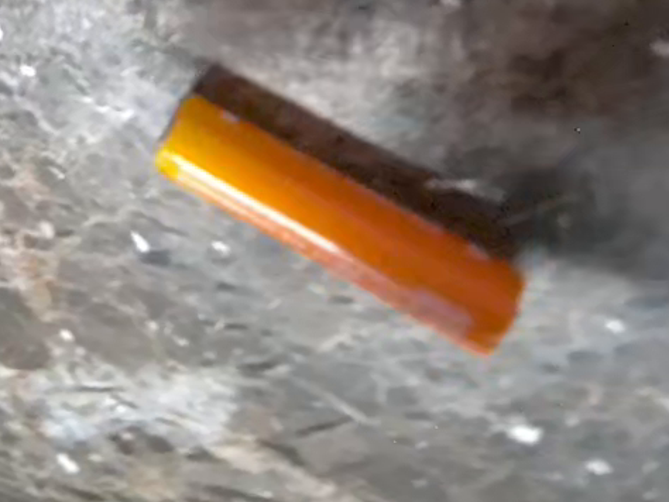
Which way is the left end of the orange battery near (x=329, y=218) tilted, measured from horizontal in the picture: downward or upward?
Up

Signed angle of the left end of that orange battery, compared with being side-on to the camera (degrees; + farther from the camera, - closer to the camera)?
-5

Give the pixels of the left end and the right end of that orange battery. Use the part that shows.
(x=170, y=124) and (x=510, y=326)

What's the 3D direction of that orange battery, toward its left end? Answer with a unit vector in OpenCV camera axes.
[-0.87, -0.48, -0.10]

